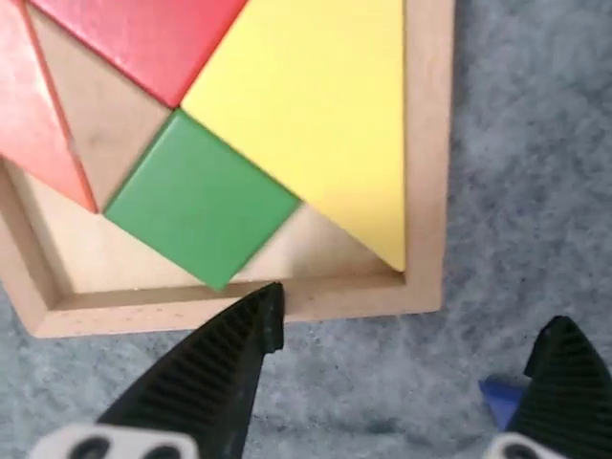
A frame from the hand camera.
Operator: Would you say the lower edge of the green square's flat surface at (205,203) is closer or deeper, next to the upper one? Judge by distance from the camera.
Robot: Deeper
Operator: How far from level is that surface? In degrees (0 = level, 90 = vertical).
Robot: 1°
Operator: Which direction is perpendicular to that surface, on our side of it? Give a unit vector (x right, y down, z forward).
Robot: [-0.03, 0.45, -0.89]
